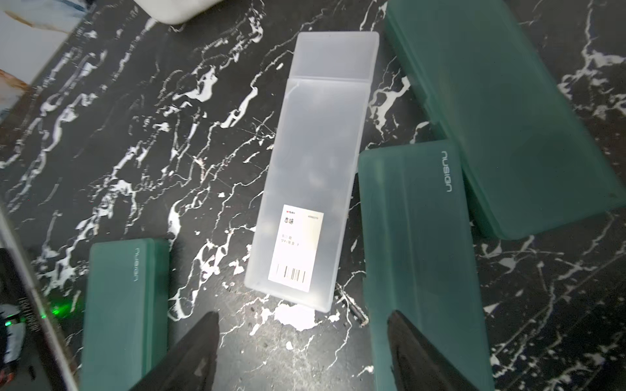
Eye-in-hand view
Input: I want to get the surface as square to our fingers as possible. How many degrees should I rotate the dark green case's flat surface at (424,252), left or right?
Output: Turn it 15° right.
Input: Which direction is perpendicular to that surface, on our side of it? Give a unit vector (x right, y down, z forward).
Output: x=-0.18, y=-0.16, z=-0.97
